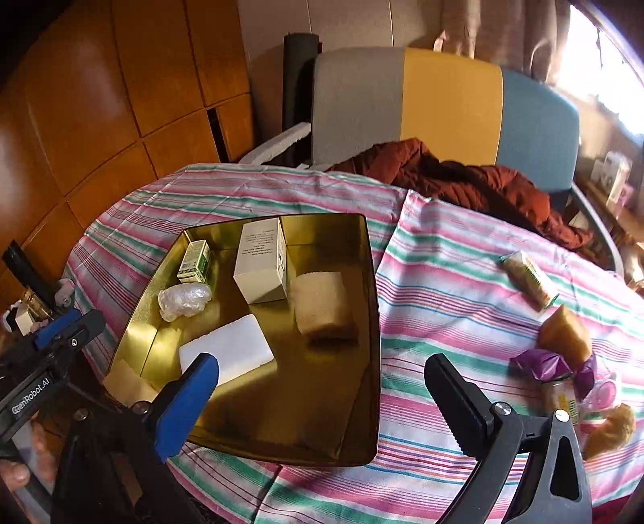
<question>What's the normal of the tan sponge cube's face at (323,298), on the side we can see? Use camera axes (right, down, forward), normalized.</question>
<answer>[-0.04, -0.71, -0.70]</answer>
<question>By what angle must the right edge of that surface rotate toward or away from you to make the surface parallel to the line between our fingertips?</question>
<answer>turn it away from me by 2°</answer>
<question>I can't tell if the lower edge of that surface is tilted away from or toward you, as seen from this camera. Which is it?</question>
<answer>toward me</answer>
